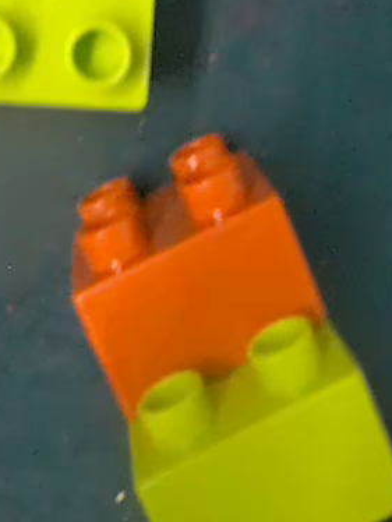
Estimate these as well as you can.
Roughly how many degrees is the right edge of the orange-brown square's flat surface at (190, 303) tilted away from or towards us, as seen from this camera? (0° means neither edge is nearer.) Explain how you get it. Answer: Normal (right, down, forward): (0.10, 0.33, -0.94)
Result: away from us by 6 deg
